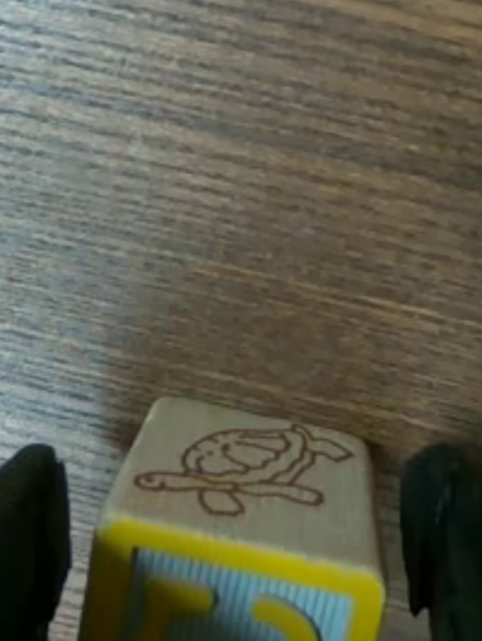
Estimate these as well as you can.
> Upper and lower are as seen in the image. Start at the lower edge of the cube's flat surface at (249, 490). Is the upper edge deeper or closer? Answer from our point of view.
Deeper.
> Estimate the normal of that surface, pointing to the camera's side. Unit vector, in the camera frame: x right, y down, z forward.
x=0.18, y=-0.92, z=-0.35
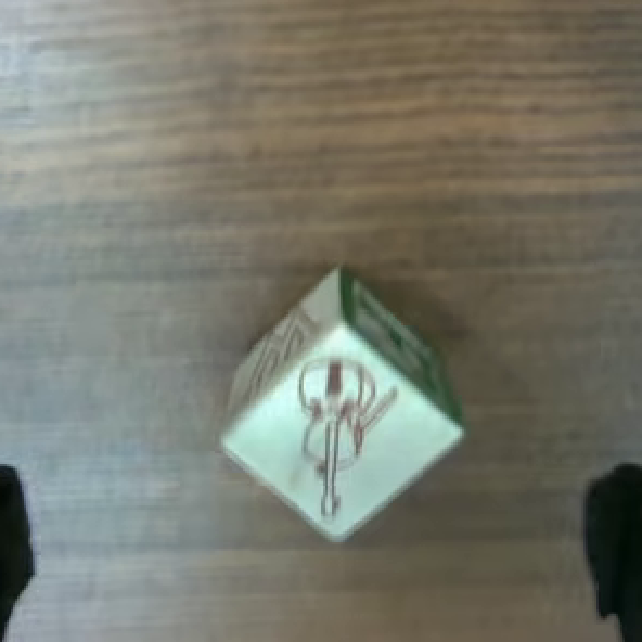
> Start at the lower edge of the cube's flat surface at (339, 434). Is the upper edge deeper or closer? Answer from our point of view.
Closer.
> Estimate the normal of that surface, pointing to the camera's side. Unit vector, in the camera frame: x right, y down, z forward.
x=-0.02, y=0.41, z=-0.91
